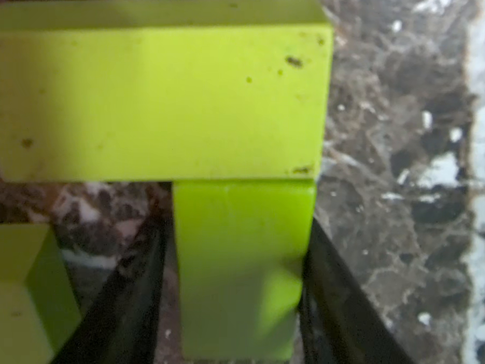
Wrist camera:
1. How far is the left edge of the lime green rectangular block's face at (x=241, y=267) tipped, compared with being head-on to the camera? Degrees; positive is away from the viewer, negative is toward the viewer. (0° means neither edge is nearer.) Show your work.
Normal (right, down, forward): x=0.05, y=0.70, z=-0.72
Result: -4
